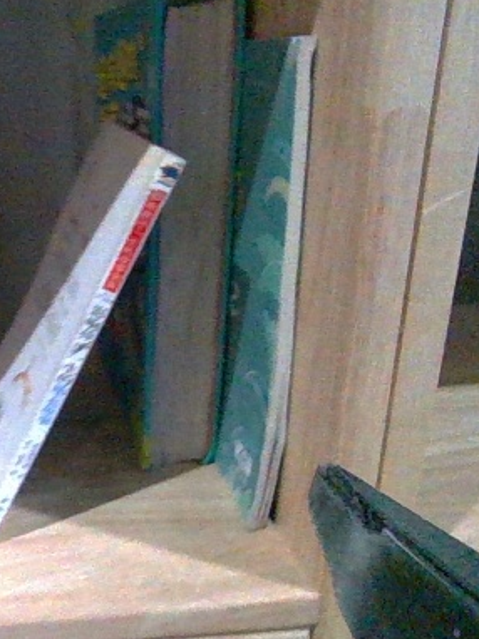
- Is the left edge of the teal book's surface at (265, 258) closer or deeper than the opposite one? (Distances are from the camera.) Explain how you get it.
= Normal (right, down, forward): (-0.94, 0.08, -0.34)
Result: Deeper
